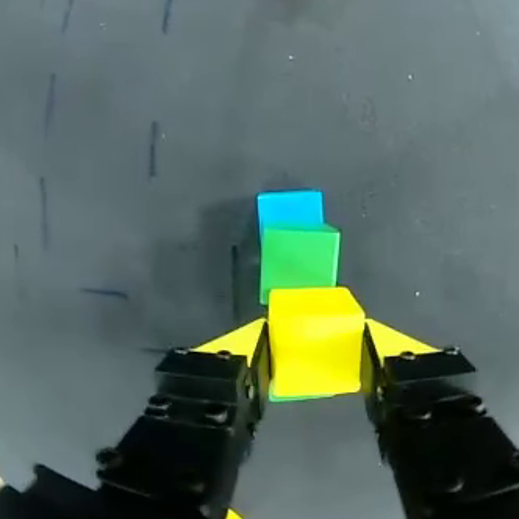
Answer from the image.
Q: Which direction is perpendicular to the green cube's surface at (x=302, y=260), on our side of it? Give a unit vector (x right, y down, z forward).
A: x=-0.04, y=0.21, z=-0.98
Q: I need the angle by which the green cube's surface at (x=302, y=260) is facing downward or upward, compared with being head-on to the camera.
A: Down by 12°
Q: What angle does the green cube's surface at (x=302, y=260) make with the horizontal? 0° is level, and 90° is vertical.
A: 1°
